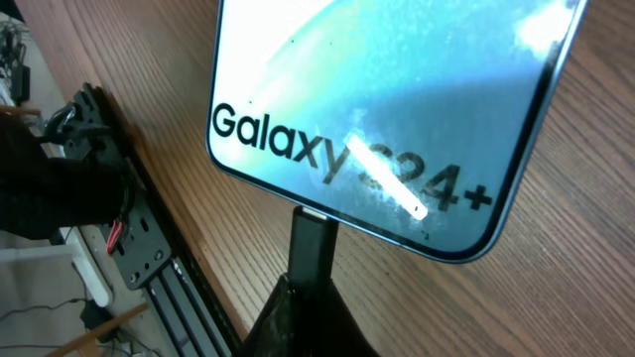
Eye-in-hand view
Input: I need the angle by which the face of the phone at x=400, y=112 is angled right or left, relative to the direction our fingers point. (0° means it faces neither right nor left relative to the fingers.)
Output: left by 26 degrees
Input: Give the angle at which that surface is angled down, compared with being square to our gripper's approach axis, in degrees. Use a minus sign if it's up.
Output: -16
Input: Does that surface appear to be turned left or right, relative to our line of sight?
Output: left
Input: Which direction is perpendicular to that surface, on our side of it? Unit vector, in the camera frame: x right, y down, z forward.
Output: x=-0.42, y=0.14, z=-0.90
